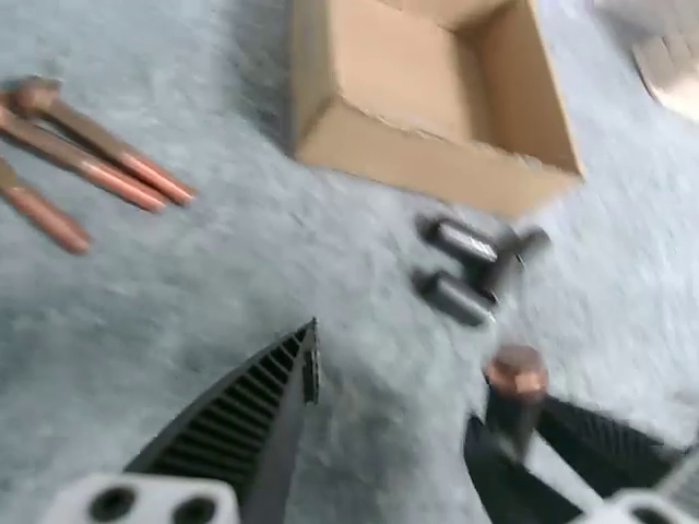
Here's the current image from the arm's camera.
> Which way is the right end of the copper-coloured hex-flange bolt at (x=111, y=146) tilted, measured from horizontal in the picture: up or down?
Down
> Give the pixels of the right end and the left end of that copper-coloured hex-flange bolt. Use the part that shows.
(x=191, y=200) and (x=20, y=85)
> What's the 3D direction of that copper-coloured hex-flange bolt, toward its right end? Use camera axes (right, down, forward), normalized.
(0.79, 0.56, 0.25)
